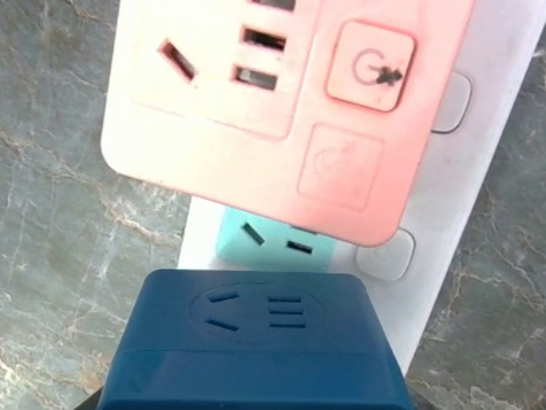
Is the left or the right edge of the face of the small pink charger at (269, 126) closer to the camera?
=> Right.
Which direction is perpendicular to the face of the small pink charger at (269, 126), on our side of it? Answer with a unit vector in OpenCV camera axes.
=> [-0.21, 0.15, -0.97]
